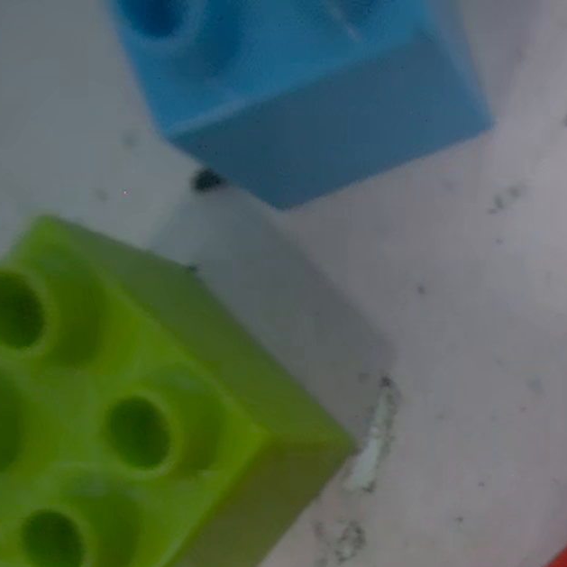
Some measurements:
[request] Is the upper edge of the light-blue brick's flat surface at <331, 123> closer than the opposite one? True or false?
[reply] true
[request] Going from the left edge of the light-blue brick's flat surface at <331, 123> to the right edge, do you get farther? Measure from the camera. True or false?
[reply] true
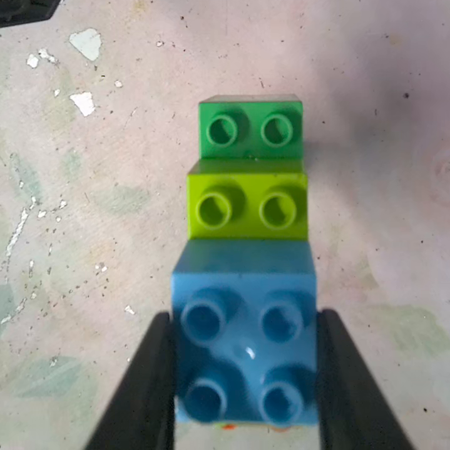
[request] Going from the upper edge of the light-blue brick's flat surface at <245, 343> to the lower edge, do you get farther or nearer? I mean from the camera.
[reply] farther
